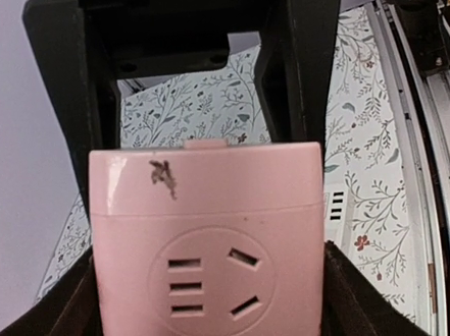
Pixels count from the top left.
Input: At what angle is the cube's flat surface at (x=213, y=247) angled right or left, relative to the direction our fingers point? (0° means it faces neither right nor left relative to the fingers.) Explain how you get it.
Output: Normal (right, down, forward): (0.09, 0.05, -0.99)
Fingers: (-0.03, -0.62, 0.79)
Result: 4° right
